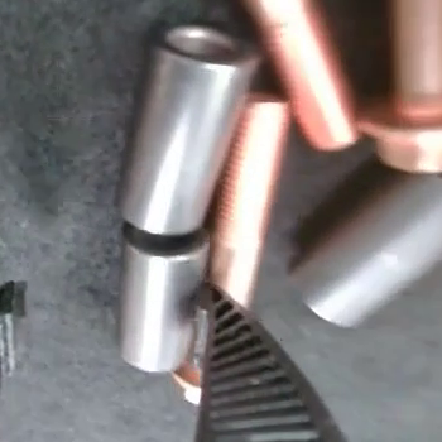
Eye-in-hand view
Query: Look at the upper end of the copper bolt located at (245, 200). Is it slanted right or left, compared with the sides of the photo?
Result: right
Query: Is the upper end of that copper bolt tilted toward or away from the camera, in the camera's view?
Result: toward
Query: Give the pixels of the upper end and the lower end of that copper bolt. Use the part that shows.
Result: (268, 96) and (223, 301)
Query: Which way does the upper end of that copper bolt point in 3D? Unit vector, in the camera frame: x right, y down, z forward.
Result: (0.16, -0.82, -0.55)
